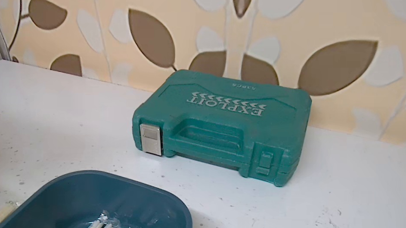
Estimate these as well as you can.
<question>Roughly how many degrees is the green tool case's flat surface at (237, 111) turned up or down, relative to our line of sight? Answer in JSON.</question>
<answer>{"direction": "up", "degrees": 64}</answer>
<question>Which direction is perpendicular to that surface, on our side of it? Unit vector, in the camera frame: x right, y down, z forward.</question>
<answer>(0.06, -0.89, -0.45)</answer>
